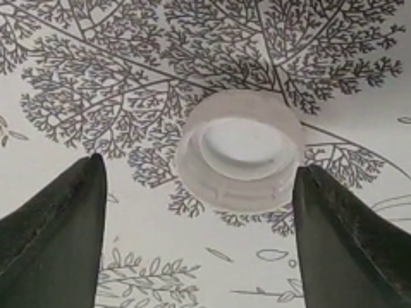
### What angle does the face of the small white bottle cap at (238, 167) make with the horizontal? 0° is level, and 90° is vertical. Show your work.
Normal (right, down, forward): x=-0.16, y=0.55, z=-0.82
Up: x=-0.17, y=0.65, z=-0.74
Result: 7°

